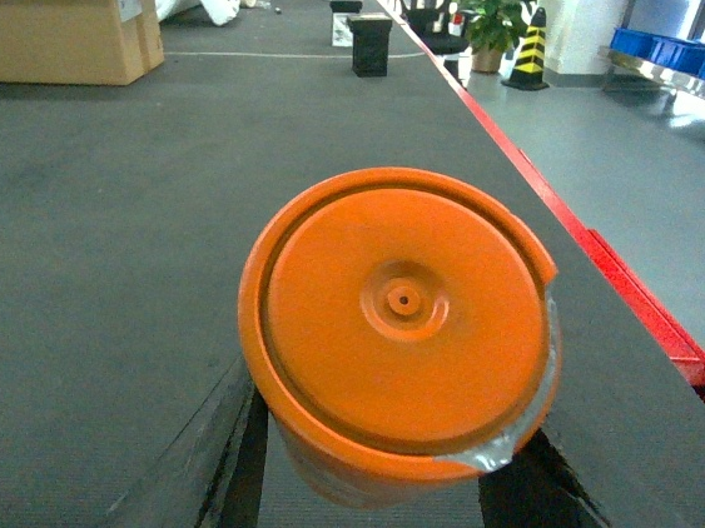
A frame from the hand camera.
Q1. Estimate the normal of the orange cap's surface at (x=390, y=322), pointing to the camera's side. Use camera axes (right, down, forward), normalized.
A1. (0.04, -0.13, -0.99)

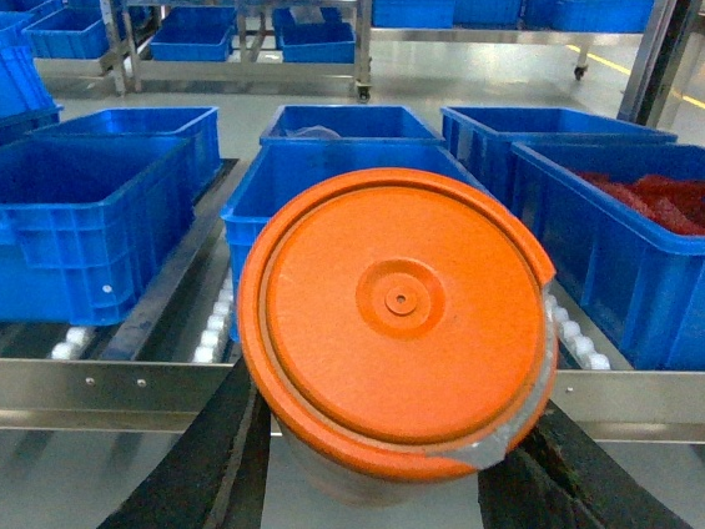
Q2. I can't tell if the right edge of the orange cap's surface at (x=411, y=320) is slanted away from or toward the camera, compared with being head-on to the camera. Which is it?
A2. away from the camera

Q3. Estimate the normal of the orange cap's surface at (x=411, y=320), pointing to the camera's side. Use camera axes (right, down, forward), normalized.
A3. (0.07, -0.23, -0.97)

